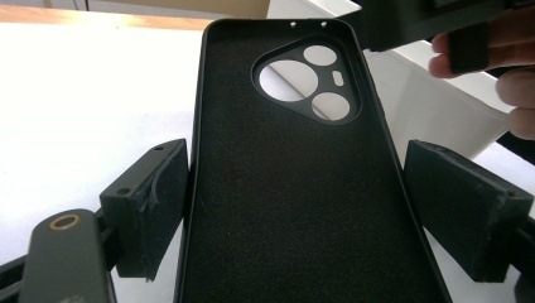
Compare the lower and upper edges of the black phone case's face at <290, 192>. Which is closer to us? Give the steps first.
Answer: Normal (right, down, forward): (0.04, -0.45, -0.89)
Result: Lower
